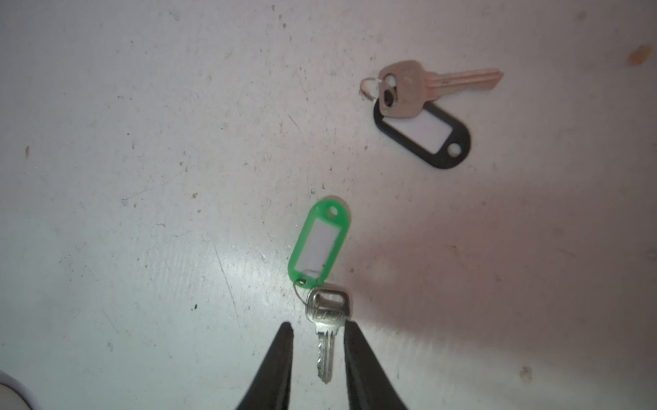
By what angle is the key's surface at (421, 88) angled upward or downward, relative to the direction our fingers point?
up by 31°
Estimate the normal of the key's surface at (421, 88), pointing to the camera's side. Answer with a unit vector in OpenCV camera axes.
(-0.09, -0.07, -0.99)
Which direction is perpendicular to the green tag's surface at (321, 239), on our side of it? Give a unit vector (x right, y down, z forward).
(-0.13, 0.07, -0.99)
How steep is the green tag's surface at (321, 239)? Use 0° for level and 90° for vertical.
2°
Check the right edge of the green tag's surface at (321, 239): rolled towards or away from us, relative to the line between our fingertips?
towards
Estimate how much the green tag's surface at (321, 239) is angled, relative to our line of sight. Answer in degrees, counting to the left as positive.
10
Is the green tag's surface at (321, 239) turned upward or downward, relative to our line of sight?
down
